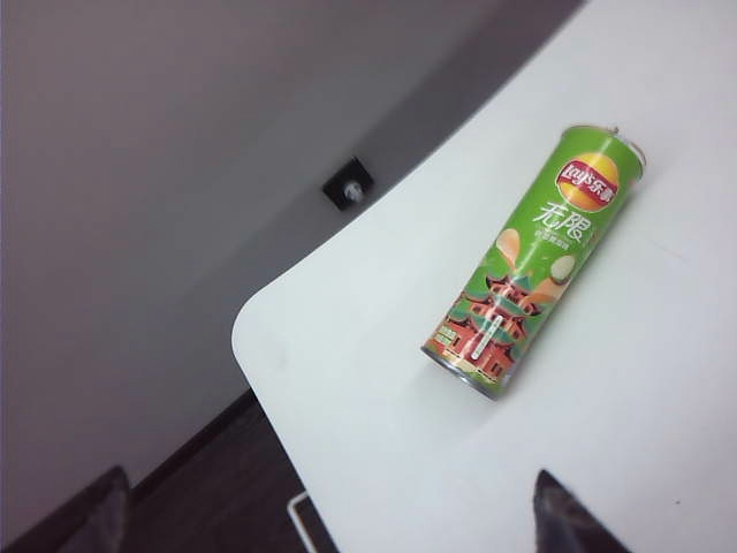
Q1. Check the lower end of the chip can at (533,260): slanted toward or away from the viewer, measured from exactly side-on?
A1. toward

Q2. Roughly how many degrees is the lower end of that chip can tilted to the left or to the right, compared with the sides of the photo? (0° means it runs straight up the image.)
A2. left by 33 deg

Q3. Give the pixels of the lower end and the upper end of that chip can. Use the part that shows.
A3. (458,377) and (617,130)

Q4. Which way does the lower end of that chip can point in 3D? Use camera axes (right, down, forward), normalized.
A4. (-0.56, 0.82, -0.11)

